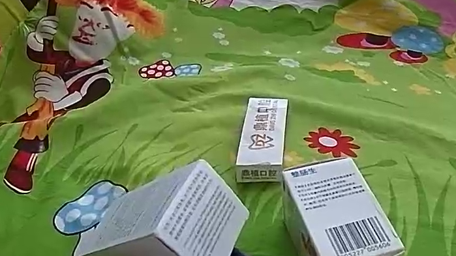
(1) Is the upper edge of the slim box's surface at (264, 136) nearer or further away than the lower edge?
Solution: Further away.
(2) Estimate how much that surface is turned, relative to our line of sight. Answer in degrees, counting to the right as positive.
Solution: -4
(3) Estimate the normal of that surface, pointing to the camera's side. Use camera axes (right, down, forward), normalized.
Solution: [-0.11, -0.80, -0.58]
